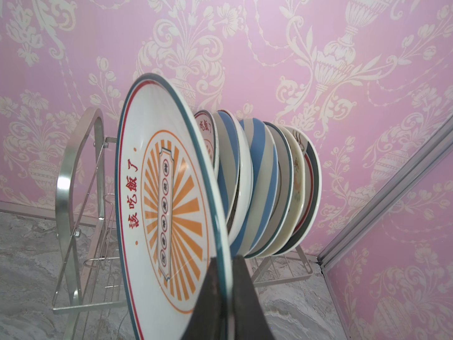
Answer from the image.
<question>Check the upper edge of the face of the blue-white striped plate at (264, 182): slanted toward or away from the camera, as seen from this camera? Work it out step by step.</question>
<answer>Normal (right, down, forward): x=-0.84, y=-0.22, z=-0.50
Result: away from the camera</answer>
